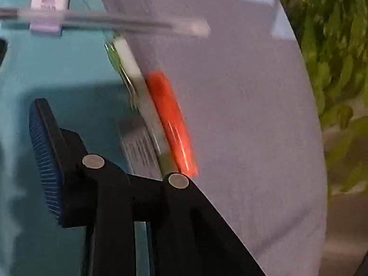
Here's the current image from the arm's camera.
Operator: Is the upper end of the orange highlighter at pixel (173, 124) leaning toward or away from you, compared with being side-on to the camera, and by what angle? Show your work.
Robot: Ends: upper (152, 70); lower (191, 179)
Axis, lower to upper (right, down, forward): x=-0.38, y=-0.92, z=-0.06
Result: toward by 1 deg
